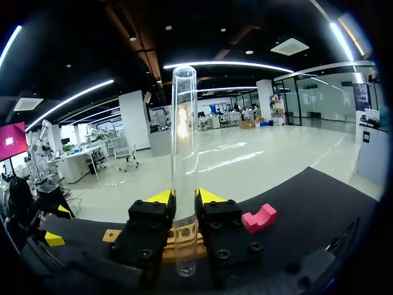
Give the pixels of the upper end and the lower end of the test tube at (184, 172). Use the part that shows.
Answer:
(184, 66) and (186, 276)
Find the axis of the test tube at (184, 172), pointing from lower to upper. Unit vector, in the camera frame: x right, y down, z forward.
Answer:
(-0.01, -1.00, 0.08)
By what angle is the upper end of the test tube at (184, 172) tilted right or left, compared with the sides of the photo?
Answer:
0 deg
